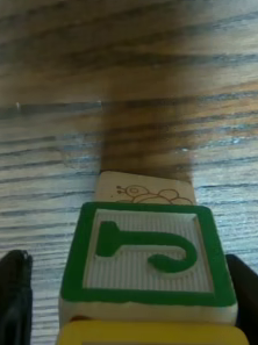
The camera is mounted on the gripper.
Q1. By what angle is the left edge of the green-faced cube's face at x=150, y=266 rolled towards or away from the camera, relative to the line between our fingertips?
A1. Towards the camera by 1°

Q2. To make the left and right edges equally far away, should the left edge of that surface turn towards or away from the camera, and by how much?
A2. Turn it away from the camera by 4°

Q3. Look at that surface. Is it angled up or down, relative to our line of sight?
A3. Up

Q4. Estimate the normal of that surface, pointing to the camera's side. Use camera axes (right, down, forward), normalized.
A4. x=0.02, y=-0.86, z=-0.51

